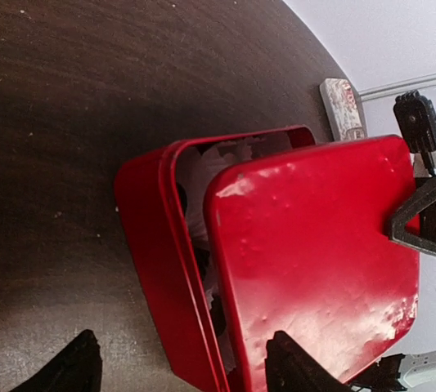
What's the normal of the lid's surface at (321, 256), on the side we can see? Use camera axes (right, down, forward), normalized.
x=0.34, y=0.03, z=-0.94
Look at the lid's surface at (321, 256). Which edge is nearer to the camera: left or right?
Left
